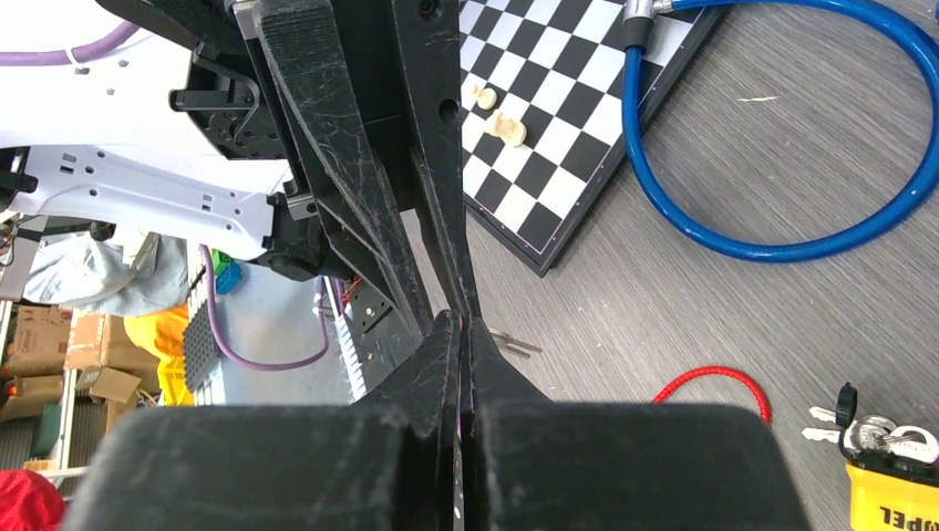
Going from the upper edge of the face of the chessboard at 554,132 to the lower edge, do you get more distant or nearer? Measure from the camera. Nearer
